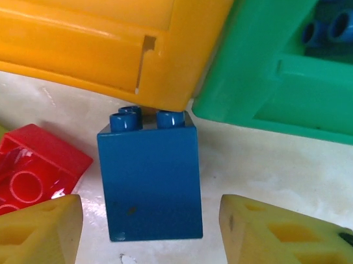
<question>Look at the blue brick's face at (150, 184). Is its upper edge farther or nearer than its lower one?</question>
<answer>Nearer.</answer>
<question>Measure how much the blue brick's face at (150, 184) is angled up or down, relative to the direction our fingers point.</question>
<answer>19° up.</answer>
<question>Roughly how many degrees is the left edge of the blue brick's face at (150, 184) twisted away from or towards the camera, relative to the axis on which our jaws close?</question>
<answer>4° away from the camera.</answer>
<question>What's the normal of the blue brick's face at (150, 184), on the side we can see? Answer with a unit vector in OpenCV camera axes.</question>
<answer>(0.04, 0.19, -0.98)</answer>
